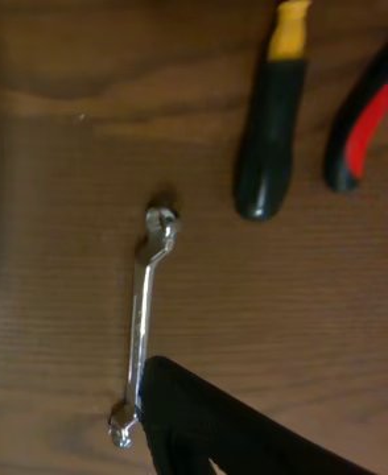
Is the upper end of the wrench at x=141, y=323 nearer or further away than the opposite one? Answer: nearer
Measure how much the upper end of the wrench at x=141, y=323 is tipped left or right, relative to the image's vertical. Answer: right by 8°
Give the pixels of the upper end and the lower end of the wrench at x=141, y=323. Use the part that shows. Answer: x=157, y=206 and x=122, y=448
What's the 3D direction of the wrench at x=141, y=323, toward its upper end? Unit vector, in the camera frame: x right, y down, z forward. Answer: [0.15, -0.91, -0.38]
